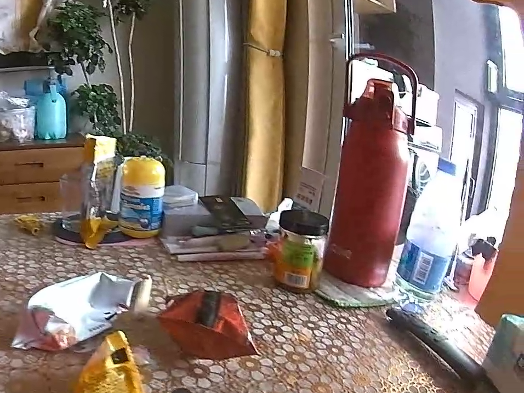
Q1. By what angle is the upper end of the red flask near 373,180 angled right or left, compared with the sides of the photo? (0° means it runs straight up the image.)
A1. 6 degrees right.

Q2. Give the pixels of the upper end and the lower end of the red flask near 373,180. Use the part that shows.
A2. 378,74 and 355,286

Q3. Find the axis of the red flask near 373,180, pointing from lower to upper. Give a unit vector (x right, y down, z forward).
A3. x=0.12, y=-0.99, z=-0.12

